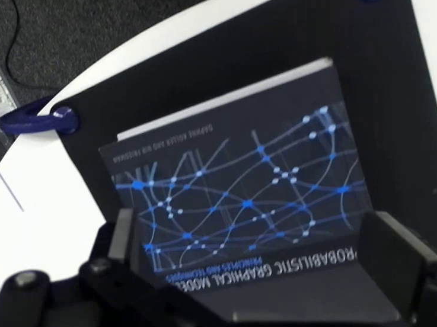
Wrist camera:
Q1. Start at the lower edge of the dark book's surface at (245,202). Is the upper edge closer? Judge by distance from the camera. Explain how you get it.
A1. Normal (right, down, forward): [-0.11, 0.35, -0.93]
Result: Yes.

